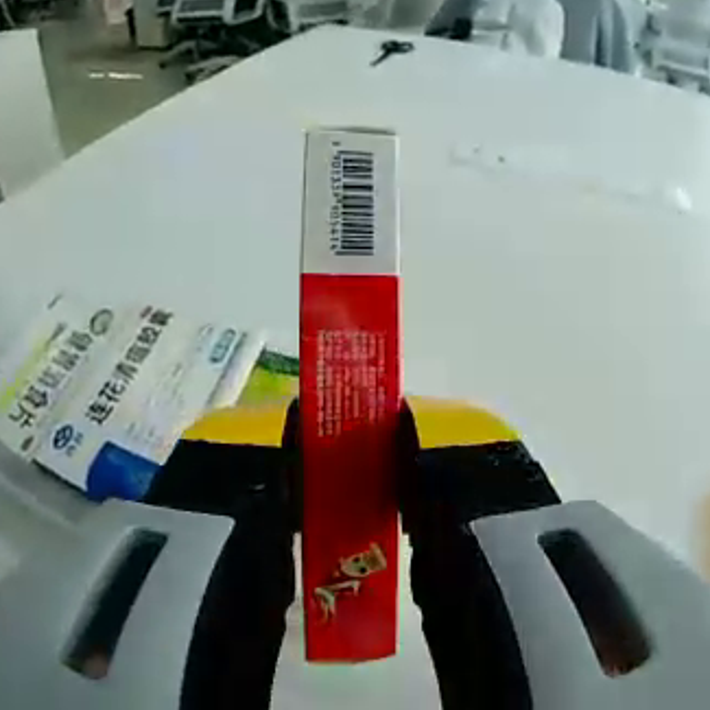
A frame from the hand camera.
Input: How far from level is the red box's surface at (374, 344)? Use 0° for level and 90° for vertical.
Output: 41°
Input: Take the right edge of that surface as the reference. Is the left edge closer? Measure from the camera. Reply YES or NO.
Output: YES
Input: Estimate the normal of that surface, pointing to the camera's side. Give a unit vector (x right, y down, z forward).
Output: [0.12, 0.04, -0.99]
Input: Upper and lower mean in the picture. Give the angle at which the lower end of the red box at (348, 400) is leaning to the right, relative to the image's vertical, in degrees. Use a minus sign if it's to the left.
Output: -1
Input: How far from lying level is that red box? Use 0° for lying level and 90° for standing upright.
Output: 40°
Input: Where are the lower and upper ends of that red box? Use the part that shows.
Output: (344, 663) and (351, 127)
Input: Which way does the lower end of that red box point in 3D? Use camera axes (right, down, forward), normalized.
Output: [-0.01, 1.00, 0.04]
